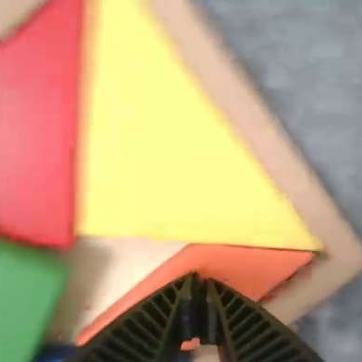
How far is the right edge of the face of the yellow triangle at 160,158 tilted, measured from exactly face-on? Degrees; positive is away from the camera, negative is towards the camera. -5
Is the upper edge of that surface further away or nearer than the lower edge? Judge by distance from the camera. Nearer.
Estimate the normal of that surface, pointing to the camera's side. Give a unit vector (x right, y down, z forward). (-0.03, 0.21, -0.98)
